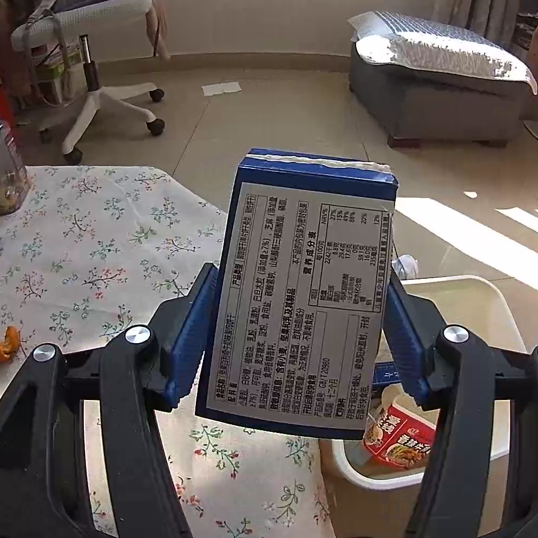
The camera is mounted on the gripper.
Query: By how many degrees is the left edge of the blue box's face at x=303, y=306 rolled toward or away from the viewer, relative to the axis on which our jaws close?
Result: 0 degrees.
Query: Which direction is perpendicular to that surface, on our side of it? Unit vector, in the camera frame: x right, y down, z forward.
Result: [-0.08, -0.08, -0.99]
